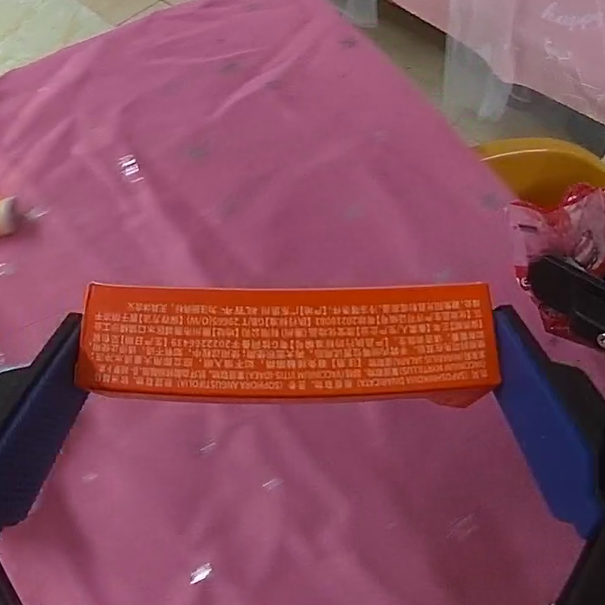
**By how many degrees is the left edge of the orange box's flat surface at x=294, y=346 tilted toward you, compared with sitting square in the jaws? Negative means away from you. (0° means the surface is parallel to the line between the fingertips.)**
0

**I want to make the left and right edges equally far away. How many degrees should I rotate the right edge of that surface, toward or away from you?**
turn it 2° toward me

